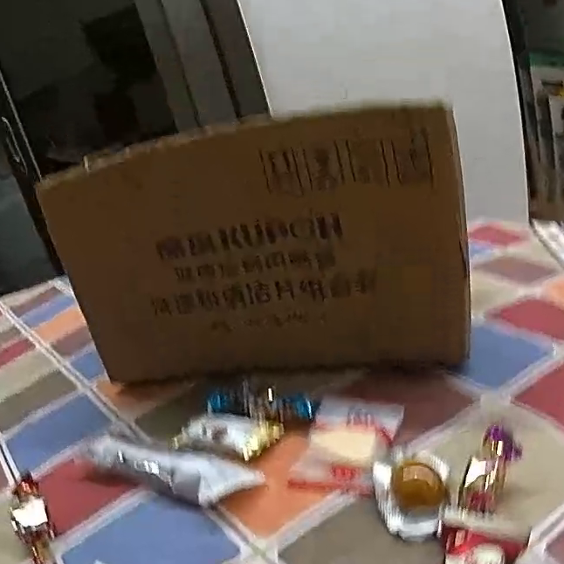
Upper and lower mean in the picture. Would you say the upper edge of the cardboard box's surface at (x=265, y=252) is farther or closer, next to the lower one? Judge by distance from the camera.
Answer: Closer
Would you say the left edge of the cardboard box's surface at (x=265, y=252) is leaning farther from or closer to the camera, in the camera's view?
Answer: Farther from the camera
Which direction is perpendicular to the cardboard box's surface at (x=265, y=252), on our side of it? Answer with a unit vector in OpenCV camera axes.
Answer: [-0.20, 0.37, -0.91]
